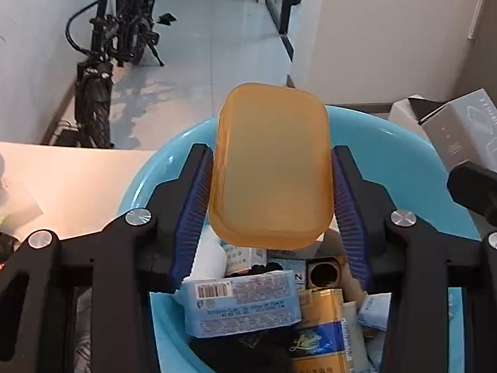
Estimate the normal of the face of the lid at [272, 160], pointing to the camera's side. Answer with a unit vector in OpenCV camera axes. x=0.17, y=-0.25, z=-0.95
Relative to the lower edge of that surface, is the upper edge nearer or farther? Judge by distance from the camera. Farther
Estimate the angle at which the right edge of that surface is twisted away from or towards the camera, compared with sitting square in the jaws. Away by 12°
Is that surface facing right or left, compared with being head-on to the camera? Right
